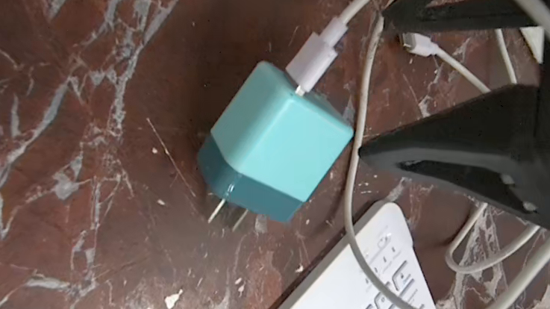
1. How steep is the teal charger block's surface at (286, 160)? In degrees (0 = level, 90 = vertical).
33 degrees
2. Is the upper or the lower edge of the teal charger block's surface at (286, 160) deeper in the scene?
lower
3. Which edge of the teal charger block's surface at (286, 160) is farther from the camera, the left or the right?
right
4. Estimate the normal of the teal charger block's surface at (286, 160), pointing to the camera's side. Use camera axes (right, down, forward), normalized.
[0.41, 0.50, -0.76]
